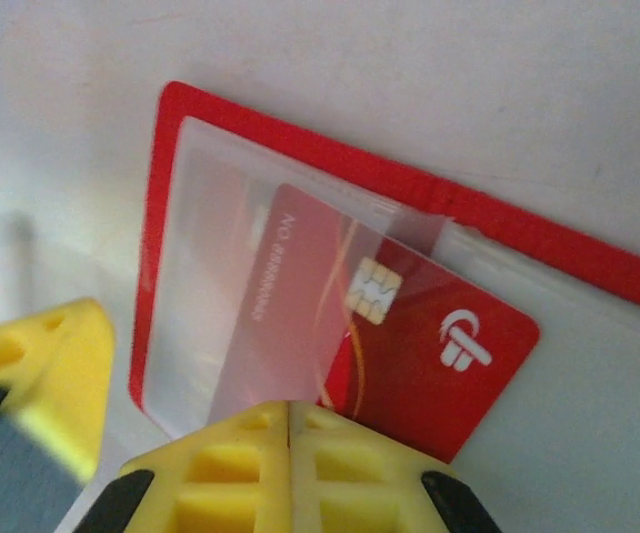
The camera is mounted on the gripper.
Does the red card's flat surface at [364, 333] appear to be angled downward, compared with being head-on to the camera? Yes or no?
Yes
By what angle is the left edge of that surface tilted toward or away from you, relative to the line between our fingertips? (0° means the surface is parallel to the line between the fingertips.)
Away from me by 37 degrees
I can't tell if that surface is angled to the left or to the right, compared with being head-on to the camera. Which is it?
To the left
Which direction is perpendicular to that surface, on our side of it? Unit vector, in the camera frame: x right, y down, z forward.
(-0.55, 0.19, -0.81)
